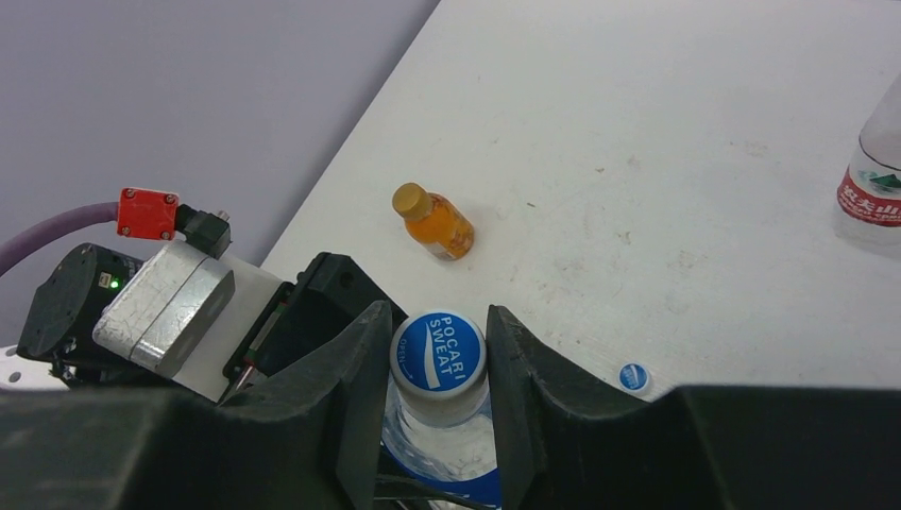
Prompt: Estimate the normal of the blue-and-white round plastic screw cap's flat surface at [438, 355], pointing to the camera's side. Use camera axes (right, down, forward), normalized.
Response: [-0.04, -0.49, -0.87]

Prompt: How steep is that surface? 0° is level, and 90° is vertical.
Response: 25 degrees.

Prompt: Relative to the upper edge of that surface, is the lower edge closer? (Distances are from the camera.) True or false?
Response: True.

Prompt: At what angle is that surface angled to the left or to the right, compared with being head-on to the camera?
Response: Left by 4 degrees.

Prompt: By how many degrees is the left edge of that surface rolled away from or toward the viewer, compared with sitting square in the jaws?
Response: Away by 3 degrees.

